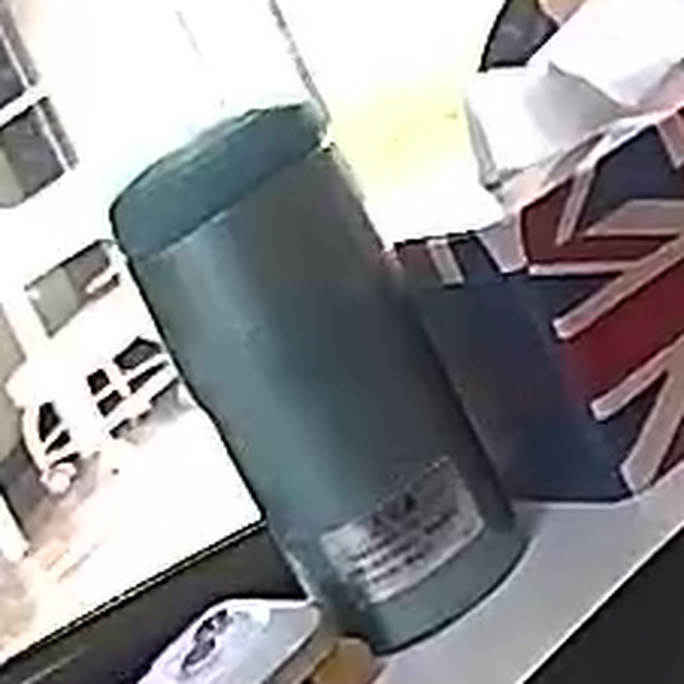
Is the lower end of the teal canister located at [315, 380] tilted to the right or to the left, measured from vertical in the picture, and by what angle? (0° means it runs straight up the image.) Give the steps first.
Ends: lower [447, 623]; upper [195, 135]
Result: 27° right
